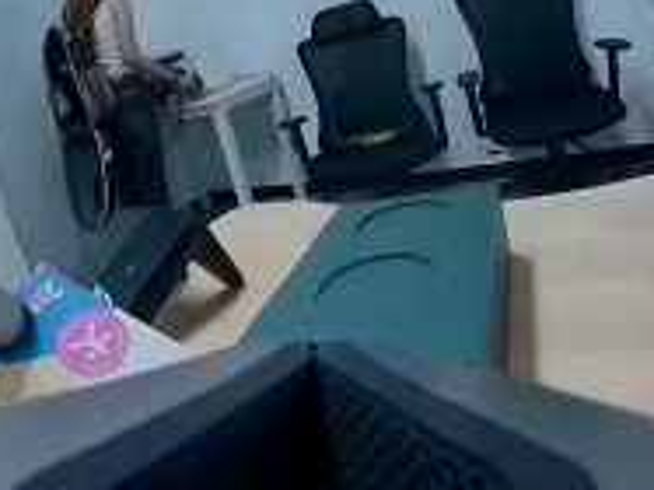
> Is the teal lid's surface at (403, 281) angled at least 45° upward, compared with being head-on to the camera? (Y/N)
Y
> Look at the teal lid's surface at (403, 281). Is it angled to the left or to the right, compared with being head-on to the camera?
Left
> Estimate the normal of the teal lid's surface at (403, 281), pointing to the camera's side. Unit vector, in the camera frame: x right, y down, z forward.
x=-0.27, y=-0.88, z=-0.39
